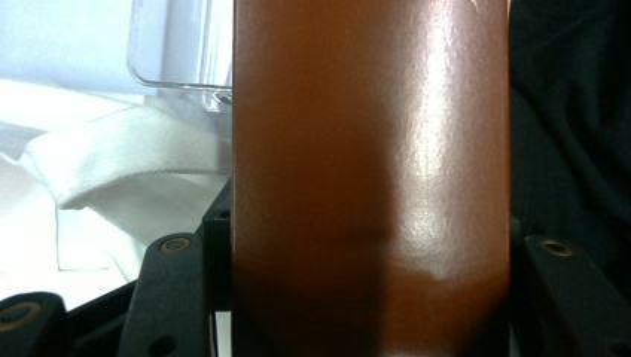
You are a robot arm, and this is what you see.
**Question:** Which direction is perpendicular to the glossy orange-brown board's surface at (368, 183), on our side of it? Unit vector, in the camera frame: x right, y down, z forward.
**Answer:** [-0.06, 0.03, -1.00]

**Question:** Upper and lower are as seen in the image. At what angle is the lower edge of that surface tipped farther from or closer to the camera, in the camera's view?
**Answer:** 3 degrees farther from the camera

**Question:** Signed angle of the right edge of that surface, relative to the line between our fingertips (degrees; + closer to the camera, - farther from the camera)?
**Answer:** 3

